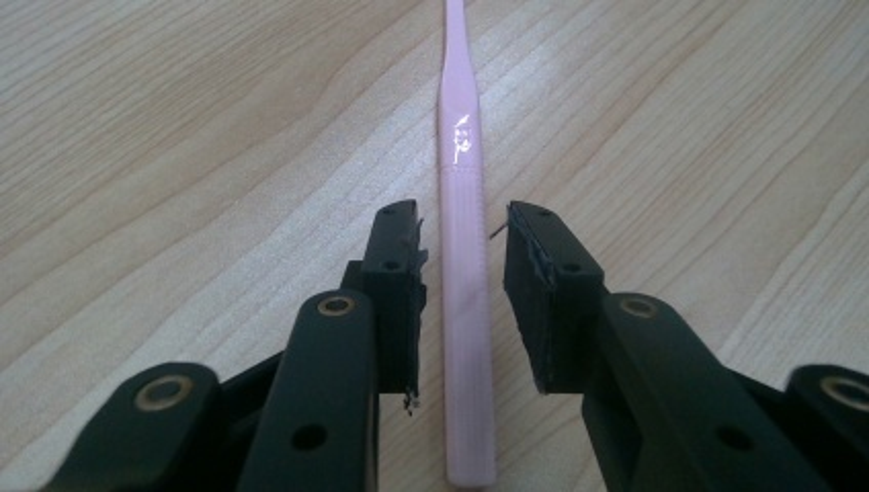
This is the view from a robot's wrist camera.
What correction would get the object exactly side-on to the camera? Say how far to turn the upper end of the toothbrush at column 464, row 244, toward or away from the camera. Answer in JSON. {"turn": "toward", "degrees": 14}
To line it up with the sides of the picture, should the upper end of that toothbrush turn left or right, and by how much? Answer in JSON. {"turn": "right", "degrees": 2}
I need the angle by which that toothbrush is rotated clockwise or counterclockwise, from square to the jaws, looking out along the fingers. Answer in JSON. {"direction": "counterclockwise", "degrees": 2}
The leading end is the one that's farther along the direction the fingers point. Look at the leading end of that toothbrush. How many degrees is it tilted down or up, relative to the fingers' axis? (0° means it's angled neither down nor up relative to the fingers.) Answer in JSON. {"direction": "up", "degrees": 62}
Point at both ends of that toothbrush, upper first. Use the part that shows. column 453, row 0 and column 474, row 486
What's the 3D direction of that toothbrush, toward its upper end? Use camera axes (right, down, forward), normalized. (-0.03, -0.98, 0.18)
